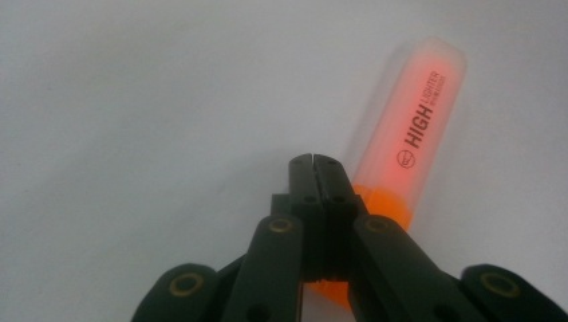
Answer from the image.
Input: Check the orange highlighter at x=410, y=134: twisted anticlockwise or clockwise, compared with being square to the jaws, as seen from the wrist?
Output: clockwise
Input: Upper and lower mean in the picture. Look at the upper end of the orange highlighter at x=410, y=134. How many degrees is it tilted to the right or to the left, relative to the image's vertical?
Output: to the right by 22°
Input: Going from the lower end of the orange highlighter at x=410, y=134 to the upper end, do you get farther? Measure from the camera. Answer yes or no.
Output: yes
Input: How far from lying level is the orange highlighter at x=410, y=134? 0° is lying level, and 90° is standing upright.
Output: 2°
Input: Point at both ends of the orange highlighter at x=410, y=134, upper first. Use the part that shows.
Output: x=448, y=40 and x=376, y=216
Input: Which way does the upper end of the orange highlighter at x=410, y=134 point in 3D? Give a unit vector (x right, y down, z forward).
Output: (0.46, -0.84, 0.29)
